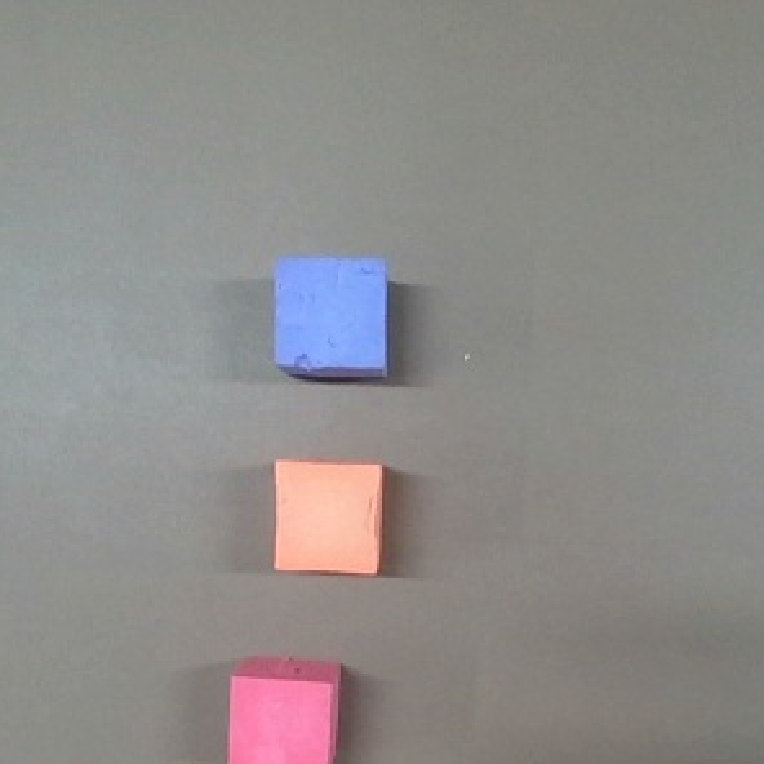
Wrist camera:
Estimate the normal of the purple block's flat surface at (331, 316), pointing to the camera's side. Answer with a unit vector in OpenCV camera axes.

x=-0.04, y=-0.03, z=-1.00

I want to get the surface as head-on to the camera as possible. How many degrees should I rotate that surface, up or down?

turn it 5° down

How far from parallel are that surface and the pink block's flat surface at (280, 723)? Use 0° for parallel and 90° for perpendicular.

2°

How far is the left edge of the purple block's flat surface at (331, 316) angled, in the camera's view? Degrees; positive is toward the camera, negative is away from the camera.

-5

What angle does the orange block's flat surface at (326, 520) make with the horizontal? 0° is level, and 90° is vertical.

1°

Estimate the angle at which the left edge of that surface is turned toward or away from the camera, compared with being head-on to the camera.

5° away

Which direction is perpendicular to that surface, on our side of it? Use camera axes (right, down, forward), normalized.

x=-0.03, y=-0.10, z=-1.00

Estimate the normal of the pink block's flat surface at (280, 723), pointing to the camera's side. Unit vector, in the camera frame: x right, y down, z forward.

x=-0.07, y=-0.06, z=-1.00

